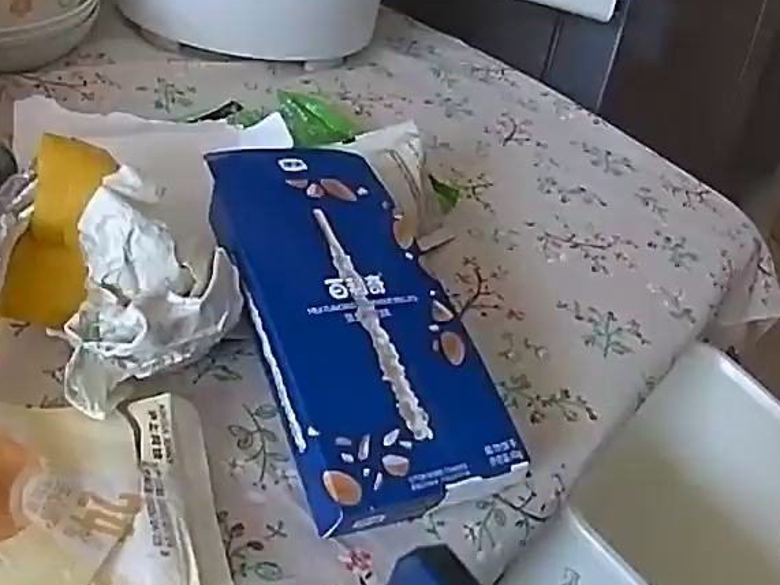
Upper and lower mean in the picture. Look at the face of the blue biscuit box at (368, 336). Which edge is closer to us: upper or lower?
Lower

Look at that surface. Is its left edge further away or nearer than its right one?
Nearer

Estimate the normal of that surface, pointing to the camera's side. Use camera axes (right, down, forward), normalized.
(0.36, -0.62, -0.70)

